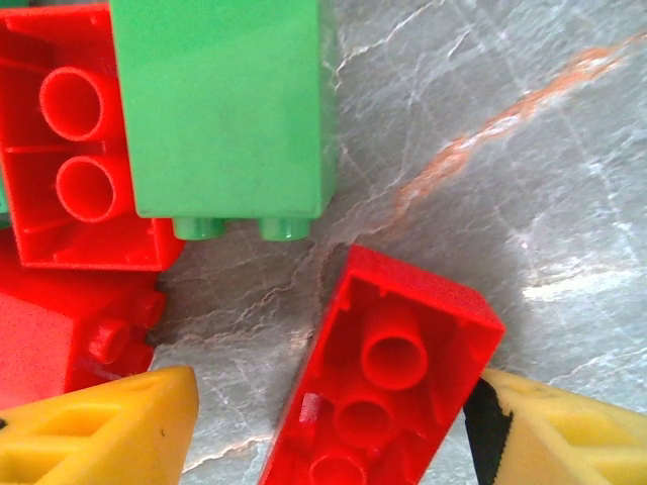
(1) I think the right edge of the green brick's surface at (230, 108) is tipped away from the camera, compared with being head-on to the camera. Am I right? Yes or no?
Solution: No
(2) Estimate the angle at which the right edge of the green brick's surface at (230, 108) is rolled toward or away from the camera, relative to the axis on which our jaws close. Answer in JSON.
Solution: {"direction": "toward", "degrees": 6}
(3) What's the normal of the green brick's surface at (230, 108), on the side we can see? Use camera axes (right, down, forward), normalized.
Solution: [-0.11, 0.25, -0.96]
